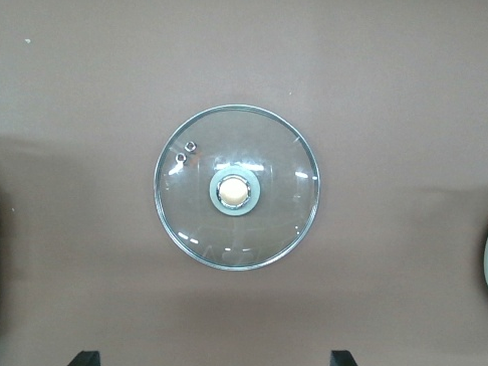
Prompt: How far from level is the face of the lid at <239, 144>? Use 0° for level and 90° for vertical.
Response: 0°

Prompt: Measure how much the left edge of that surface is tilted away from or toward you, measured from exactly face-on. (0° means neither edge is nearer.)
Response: 1° away

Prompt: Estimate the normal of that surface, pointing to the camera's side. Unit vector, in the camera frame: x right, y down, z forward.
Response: x=-0.01, y=0.04, z=-1.00

